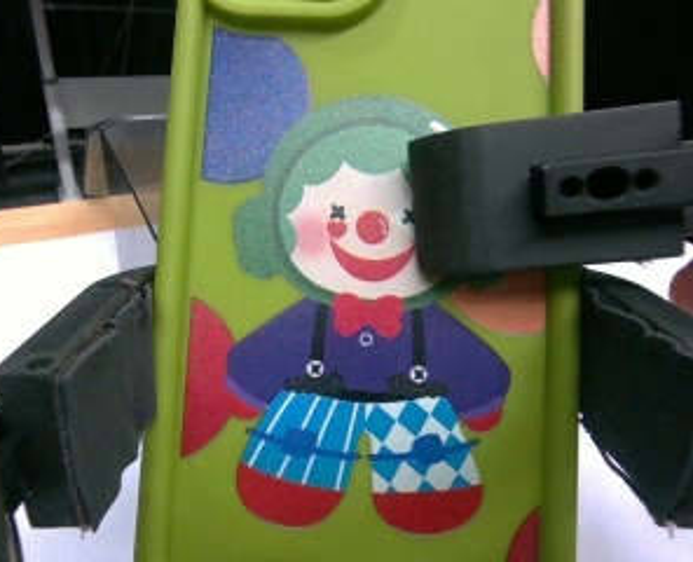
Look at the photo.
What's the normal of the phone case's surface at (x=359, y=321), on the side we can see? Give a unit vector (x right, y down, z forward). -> x=0.05, y=-0.07, z=-1.00
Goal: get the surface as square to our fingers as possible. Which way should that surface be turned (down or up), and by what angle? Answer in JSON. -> {"turn": "down", "degrees": 22}
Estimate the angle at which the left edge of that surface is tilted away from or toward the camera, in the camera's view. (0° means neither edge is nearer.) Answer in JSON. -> {"direction": "toward", "degrees": 4}
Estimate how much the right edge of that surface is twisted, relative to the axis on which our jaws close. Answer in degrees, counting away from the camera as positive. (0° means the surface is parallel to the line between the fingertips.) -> -1
